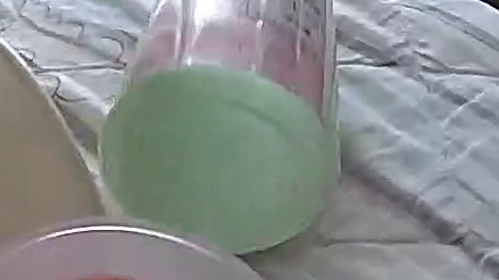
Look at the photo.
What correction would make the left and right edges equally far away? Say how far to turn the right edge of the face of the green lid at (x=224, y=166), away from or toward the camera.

Turn it away from the camera by 5°.

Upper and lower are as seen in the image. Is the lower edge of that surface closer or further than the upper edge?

Further.

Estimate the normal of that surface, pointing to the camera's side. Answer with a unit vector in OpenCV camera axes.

(-0.05, 0.53, -0.85)

